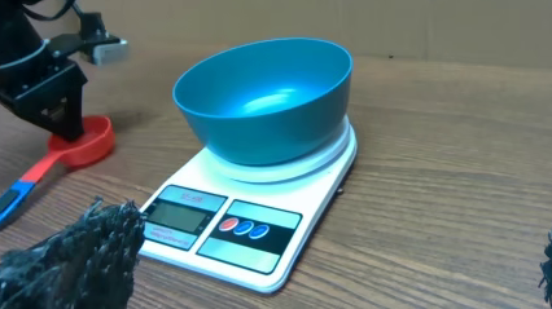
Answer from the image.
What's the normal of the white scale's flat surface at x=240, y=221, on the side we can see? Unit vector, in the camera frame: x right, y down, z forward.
[-0.23, -0.74, -0.63]
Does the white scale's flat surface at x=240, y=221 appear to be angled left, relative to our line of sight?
Yes
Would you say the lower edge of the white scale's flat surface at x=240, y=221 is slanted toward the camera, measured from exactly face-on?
Yes
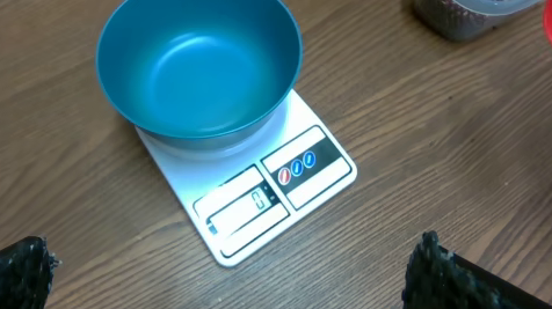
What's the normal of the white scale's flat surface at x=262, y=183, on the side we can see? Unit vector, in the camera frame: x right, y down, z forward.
[0.15, -0.30, -0.94]
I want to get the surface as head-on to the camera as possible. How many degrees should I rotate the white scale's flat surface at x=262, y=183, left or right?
Turn it left by 7 deg
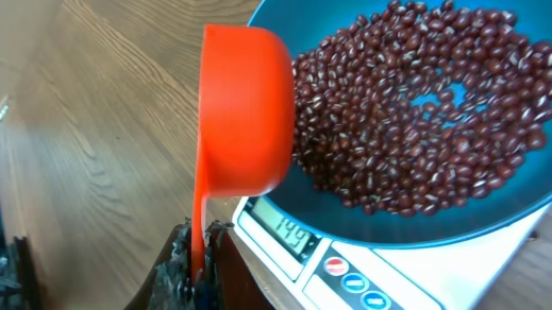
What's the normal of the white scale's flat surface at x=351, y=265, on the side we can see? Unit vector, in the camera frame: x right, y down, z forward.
[-0.57, -0.12, -0.81]
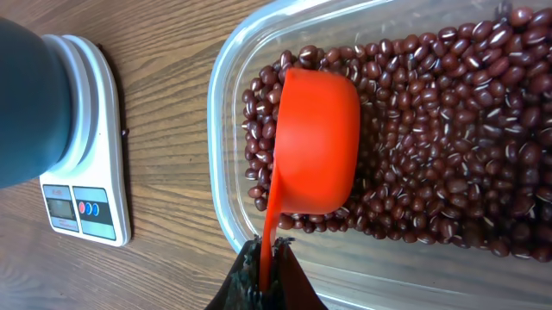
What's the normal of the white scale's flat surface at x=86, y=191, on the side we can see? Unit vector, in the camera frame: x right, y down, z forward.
[-0.48, 0.17, -0.86]
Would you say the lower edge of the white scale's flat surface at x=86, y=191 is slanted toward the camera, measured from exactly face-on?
No
